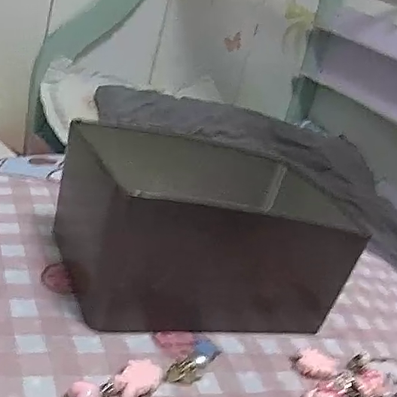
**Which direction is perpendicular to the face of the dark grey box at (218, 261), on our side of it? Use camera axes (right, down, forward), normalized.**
[0.41, 0.45, -0.80]

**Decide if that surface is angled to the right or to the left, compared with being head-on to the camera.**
to the right

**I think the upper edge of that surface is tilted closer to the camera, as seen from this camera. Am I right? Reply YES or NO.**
YES

